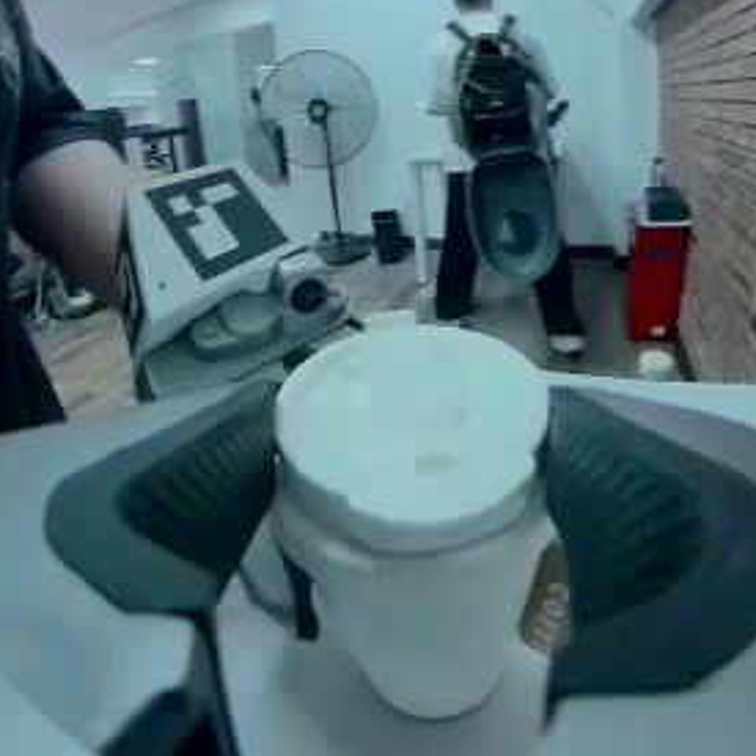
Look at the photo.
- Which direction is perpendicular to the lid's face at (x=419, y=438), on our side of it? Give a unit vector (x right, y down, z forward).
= [-0.12, -0.56, -0.82]
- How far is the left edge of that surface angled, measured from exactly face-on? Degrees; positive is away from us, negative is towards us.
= 4
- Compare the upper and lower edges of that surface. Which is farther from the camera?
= The upper edge.
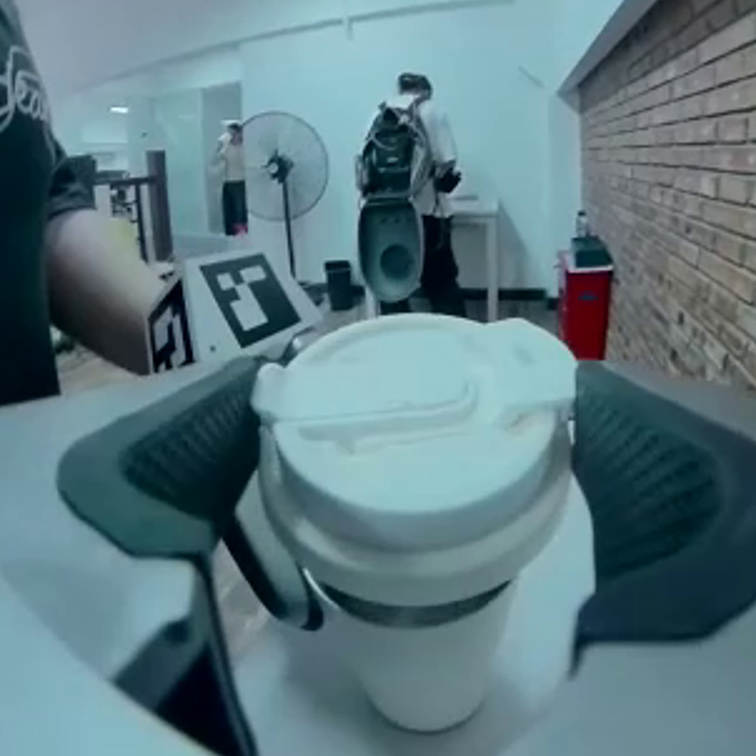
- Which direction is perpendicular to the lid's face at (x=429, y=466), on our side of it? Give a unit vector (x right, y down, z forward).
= [-0.14, -0.60, -0.79]
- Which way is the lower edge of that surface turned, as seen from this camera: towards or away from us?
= Towards us.
